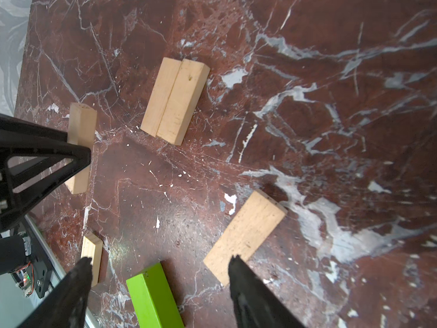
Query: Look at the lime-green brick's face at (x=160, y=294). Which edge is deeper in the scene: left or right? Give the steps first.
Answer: Normal (right, down, forward): x=0.78, y=-0.53, z=-0.34
Result: right
